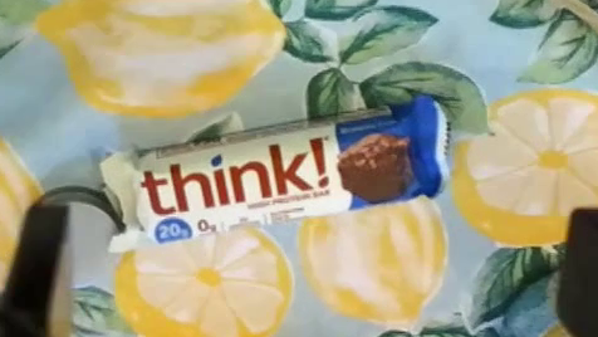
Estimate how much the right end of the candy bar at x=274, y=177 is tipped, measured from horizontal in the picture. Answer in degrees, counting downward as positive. -10
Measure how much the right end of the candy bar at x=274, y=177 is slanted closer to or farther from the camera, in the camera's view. Farther from the camera by 1 degree.
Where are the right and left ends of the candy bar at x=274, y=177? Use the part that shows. x=451, y=147 and x=105, y=206
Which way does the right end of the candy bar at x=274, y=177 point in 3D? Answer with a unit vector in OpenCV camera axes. [0.98, -0.17, 0.04]
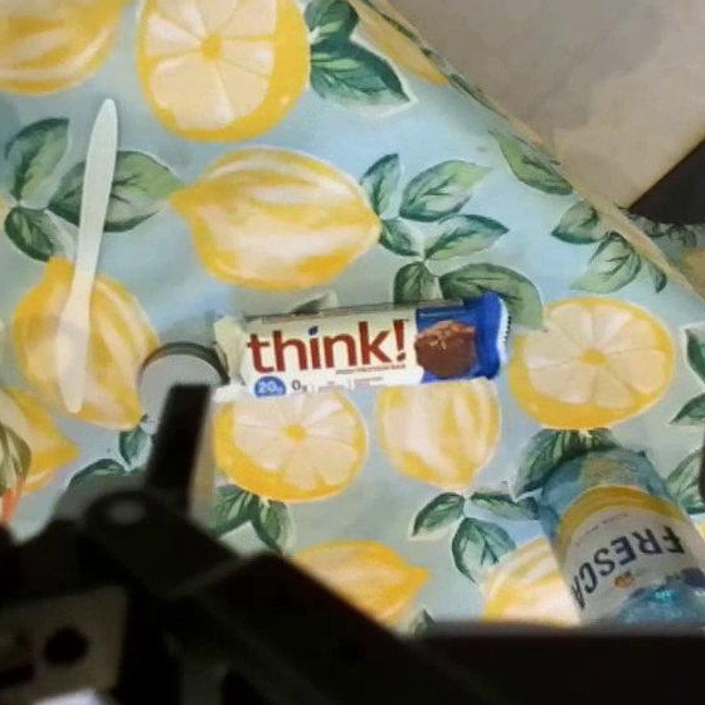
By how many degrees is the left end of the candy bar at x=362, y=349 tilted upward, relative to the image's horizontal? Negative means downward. -5
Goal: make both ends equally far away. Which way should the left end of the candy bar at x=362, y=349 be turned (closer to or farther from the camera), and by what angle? Turn it farther from the camera by 1 degree.
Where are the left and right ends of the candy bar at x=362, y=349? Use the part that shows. x=217, y=361 and x=510, y=336
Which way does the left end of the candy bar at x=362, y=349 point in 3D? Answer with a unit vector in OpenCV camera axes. [-1.00, 0.09, -0.01]
